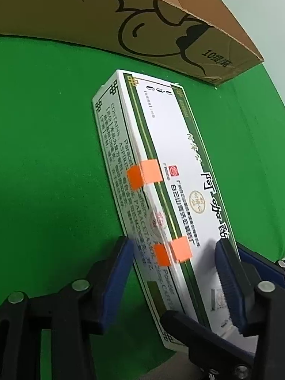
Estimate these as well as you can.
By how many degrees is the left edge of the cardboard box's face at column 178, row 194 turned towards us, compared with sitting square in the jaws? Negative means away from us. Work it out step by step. Normal (right, down, forward): (0.53, -0.27, -0.81)
Line between the fingertips: (0.99, 0.01, -0.12)
Result: 38
